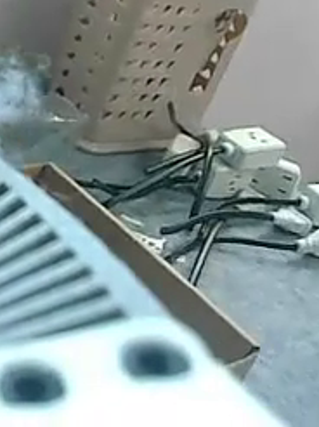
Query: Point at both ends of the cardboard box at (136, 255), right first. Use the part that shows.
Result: (254, 364) and (33, 160)
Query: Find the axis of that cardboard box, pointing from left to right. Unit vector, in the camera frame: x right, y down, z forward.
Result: [0.69, 0.59, -0.42]
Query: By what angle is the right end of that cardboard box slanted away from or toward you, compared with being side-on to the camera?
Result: 25 degrees toward me
